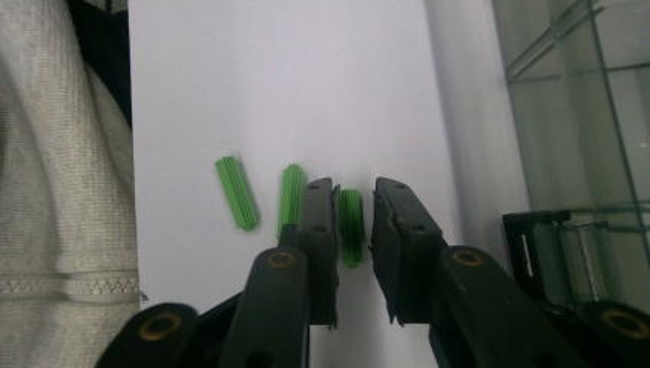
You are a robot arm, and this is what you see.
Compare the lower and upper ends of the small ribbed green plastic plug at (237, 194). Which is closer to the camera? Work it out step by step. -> Ends: lower (250, 230); upper (223, 157)
Axis, upper to lower (right, down, forward): (0.37, 0.92, -0.09)
Result: The lower end.
